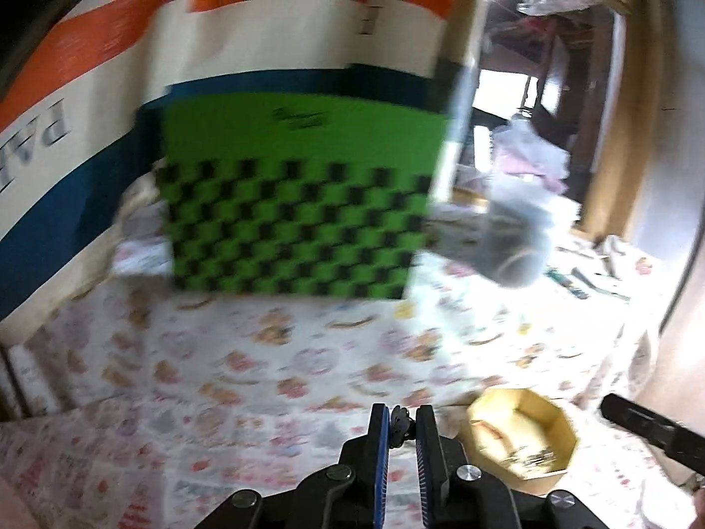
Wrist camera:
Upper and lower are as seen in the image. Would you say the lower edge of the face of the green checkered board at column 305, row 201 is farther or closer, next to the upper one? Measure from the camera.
Farther.
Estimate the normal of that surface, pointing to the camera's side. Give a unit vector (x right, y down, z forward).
(0.08, 0.44, -0.89)
